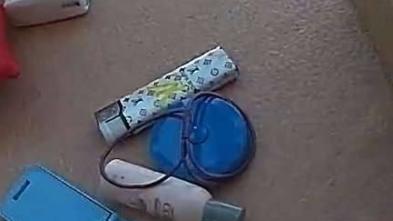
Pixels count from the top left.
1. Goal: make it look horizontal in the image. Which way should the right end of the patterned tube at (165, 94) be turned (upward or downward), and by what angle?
Turn it 29 deg downward.
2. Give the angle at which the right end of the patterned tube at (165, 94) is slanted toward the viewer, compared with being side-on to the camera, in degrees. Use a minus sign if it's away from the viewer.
-5
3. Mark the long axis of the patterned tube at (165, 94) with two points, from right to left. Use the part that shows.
(231, 57) and (98, 131)
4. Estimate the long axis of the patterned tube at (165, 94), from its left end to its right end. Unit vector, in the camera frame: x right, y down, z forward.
(0.87, -0.49, 0.12)
